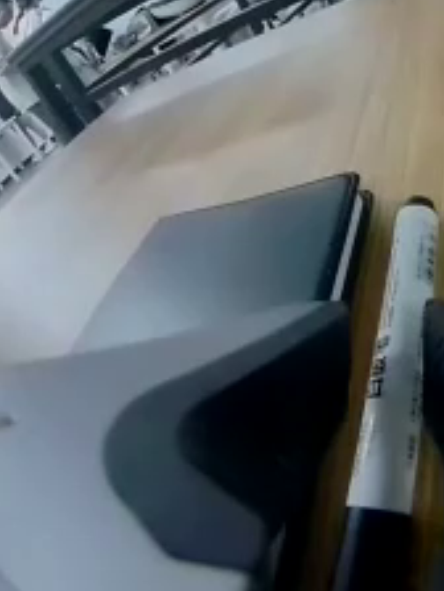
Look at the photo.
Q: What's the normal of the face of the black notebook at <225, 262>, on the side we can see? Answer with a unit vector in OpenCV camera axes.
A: (-0.60, -0.56, -0.57)
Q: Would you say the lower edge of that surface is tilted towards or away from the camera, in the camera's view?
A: towards
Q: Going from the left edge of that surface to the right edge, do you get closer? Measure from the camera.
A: yes
